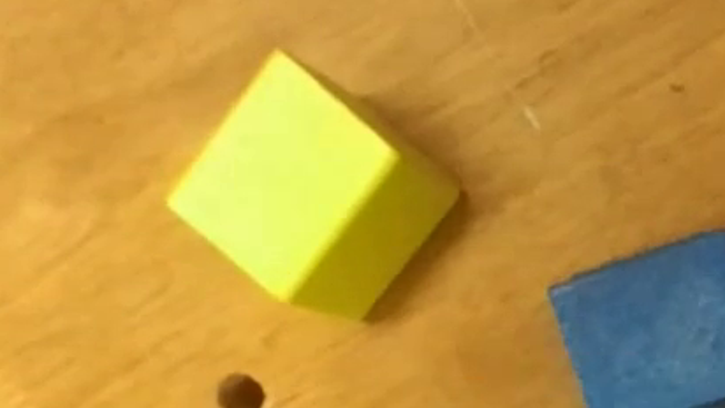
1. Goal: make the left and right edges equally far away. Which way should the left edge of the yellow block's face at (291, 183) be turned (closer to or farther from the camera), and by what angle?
turn it 24° closer to the camera
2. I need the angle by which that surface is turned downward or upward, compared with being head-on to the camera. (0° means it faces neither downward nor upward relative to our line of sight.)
6° upward
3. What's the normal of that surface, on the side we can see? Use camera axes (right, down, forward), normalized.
[-0.36, -0.09, -0.93]
